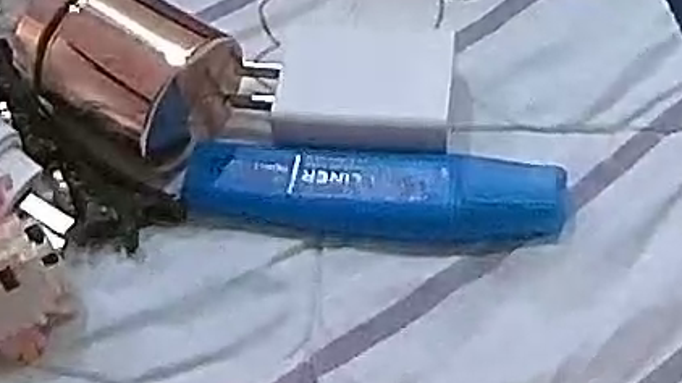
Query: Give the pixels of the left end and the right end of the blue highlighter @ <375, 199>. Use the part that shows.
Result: <181, 176> and <570, 207>
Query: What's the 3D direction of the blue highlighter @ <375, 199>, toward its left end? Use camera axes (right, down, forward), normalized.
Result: [-0.98, -0.11, 0.14]
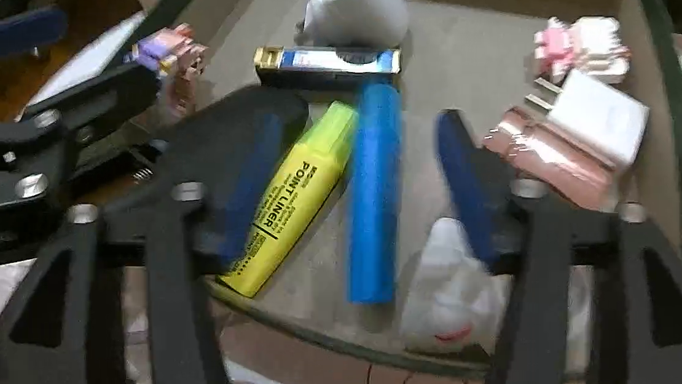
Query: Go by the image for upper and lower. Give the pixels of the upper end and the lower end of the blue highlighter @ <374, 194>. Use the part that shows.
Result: <378, 83> and <369, 303>
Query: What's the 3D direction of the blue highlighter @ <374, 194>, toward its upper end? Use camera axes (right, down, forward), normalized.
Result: [0.08, -0.93, 0.35]
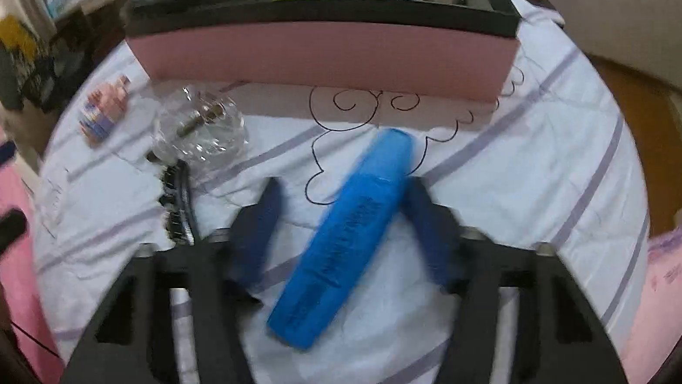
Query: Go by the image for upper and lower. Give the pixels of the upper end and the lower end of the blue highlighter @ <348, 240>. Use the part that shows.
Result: <406, 133> and <282, 340>
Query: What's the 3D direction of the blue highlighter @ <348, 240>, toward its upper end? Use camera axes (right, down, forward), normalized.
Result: [0.50, -0.82, 0.27]
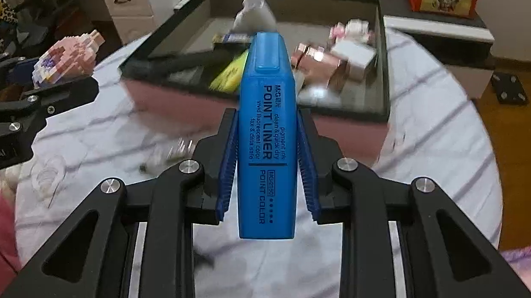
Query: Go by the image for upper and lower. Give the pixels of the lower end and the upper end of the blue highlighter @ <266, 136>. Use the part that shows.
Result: <266, 239> and <266, 32>
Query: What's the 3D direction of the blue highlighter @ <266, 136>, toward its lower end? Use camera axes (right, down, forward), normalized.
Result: [0.00, 0.97, -0.26]
